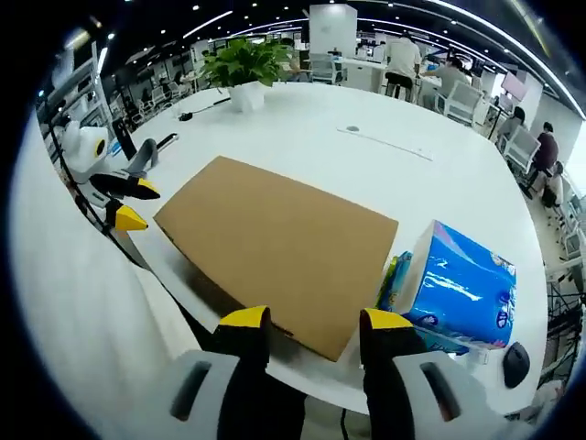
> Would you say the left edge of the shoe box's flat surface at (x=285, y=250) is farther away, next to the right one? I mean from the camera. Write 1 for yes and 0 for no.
1
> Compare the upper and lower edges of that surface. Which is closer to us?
lower
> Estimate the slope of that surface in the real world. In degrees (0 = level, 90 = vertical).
3°
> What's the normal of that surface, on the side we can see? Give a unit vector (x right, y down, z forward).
x=-0.11, y=-0.57, z=-0.81
